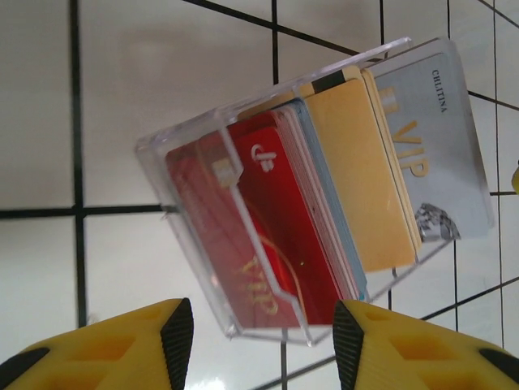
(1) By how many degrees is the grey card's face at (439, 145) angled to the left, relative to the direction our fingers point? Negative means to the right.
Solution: 11
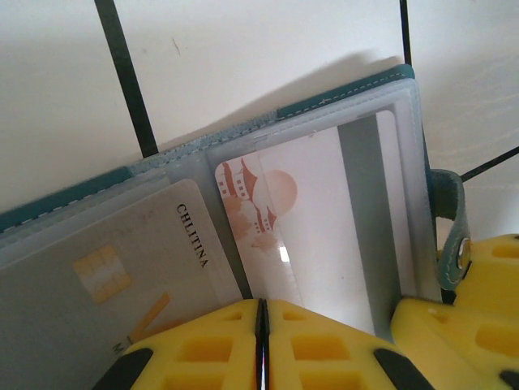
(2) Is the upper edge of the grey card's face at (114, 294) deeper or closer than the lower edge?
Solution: closer
